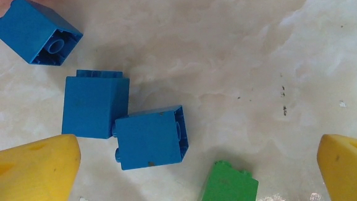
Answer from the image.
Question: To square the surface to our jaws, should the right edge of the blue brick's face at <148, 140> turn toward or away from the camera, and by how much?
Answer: Turn it 6 deg away from the camera

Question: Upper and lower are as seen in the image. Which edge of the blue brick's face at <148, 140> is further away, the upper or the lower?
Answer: Lower

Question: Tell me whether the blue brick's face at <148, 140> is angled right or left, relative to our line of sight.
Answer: Left

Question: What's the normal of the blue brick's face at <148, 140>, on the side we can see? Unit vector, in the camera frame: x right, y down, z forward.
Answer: (-0.18, 0.09, -0.98)

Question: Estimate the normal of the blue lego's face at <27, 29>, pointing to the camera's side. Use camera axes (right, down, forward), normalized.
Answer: (-0.17, 0.09, -0.98)

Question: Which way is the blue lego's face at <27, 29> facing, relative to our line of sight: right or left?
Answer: Left

